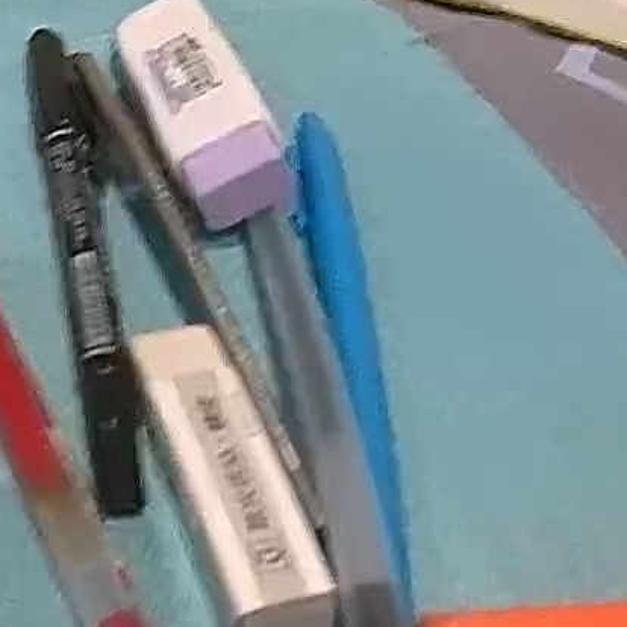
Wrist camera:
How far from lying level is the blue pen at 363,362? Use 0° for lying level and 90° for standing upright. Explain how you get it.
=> Ends: upper 297,115; lower 408,614
Axis, lower to upper (right, down, forward): (-0.14, -0.72, 0.68)
Up: (0.28, -0.68, -0.68)
Result: 1°.
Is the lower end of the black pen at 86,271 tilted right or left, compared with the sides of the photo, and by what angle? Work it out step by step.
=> Ends: lower 122,517; upper 43,29
Result: 9° right.
